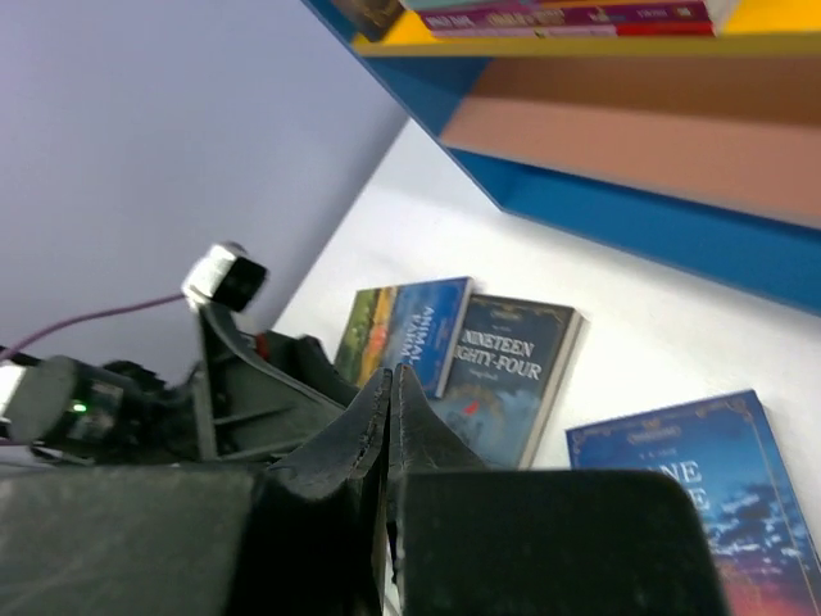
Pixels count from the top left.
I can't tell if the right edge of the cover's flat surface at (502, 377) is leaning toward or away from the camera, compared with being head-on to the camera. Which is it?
toward the camera
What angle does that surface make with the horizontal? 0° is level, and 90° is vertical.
2°
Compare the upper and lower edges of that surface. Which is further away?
the upper edge
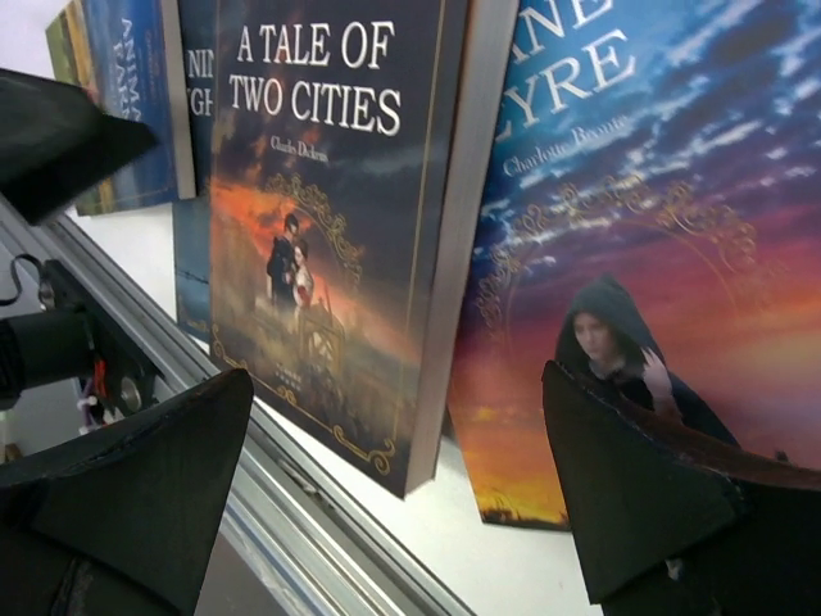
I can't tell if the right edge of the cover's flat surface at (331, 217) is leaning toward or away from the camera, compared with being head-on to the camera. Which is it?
toward the camera
